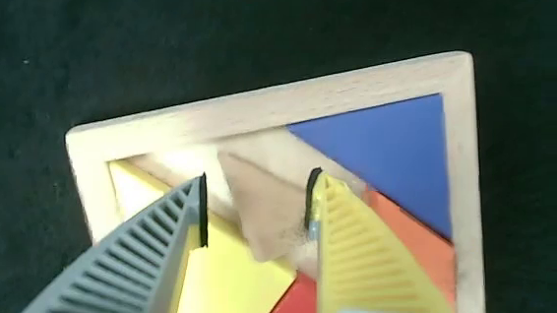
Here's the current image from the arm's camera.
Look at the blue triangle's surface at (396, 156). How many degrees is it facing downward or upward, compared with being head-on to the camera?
Down by 19°.

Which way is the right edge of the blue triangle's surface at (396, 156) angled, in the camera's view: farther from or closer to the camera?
Farther.

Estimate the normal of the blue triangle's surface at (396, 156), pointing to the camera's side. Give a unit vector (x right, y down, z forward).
[0.16, 0.30, -0.94]

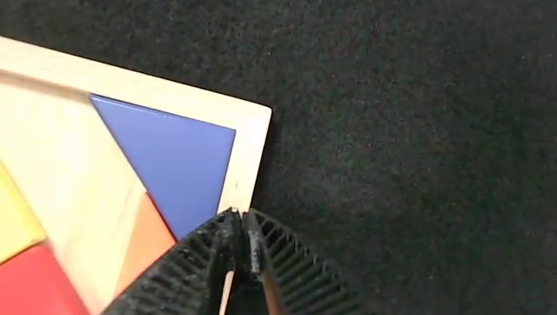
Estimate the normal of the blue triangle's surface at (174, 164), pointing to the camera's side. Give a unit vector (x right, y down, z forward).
[0.10, -0.05, -0.99]

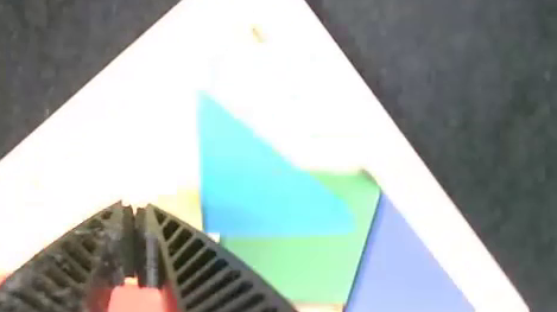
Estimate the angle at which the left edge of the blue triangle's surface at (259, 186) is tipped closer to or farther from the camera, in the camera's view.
Closer by 9°.

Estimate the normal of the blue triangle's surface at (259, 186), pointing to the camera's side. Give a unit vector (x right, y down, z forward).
[0.17, 0.41, -0.90]

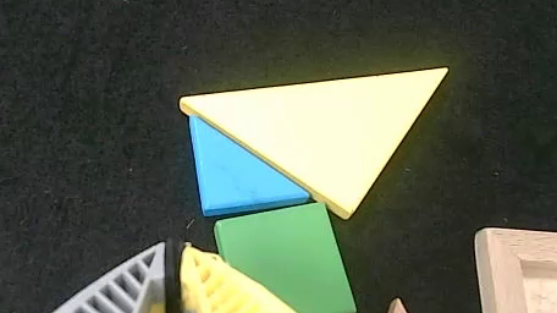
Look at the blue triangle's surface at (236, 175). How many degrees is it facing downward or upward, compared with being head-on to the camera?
Up by 24°.

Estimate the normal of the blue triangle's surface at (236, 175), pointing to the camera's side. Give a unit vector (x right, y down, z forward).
[0.15, -0.43, -0.89]

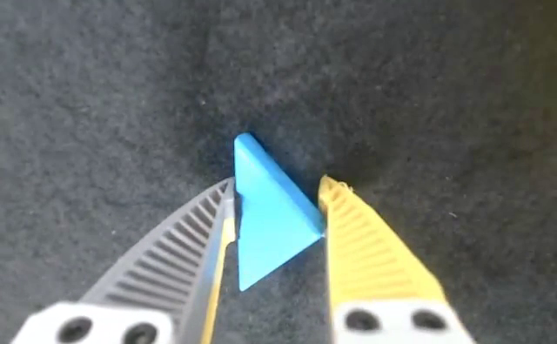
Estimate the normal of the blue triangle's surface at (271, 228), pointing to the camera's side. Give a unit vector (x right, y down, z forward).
[-0.22, 0.47, -0.85]

